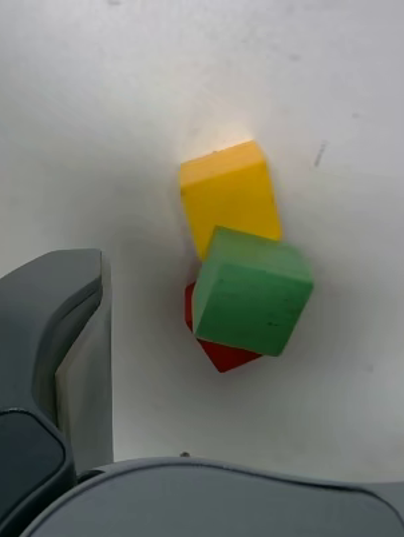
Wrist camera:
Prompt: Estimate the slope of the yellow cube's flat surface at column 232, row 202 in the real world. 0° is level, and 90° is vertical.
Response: 2°

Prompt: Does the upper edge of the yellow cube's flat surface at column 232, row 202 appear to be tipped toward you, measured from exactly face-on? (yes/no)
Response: yes

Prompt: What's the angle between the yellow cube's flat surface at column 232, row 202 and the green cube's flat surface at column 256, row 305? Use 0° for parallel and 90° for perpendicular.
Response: 2°

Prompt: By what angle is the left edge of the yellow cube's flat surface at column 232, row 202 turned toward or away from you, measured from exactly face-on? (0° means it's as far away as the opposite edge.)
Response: toward by 5°

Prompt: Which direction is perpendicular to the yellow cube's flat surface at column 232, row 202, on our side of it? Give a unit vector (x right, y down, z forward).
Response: x=0.03, y=0.44, z=-0.90

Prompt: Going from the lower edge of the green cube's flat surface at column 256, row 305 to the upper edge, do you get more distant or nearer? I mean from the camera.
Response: nearer

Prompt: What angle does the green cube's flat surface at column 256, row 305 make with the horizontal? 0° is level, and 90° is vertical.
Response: 3°

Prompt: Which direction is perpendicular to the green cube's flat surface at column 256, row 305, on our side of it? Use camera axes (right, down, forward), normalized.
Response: x=0.00, y=0.44, z=-0.90

